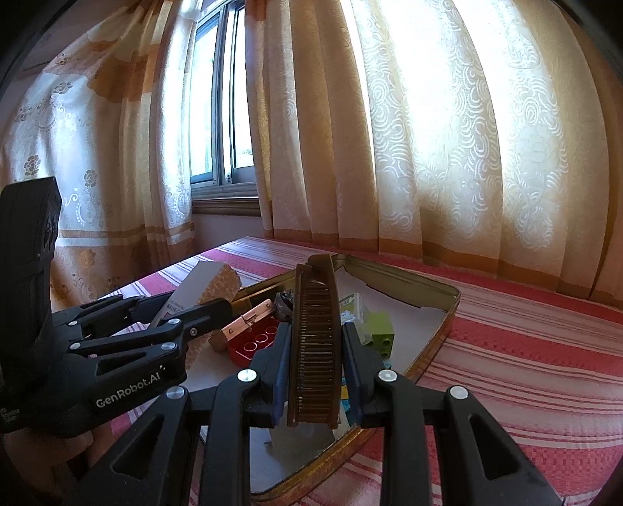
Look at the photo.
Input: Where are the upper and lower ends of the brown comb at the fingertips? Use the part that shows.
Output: x=315, y=254 and x=315, y=428
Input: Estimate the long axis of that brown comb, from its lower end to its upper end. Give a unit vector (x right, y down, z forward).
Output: x=0.01, y=-0.74, z=0.67
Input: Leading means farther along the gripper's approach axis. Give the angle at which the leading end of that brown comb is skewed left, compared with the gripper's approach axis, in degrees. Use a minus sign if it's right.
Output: 0
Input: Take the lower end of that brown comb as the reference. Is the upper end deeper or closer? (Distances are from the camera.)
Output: Deeper.
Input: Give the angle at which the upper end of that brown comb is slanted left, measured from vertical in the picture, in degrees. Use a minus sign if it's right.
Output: 0
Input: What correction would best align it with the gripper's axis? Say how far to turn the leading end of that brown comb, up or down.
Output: Turn it 37° down.
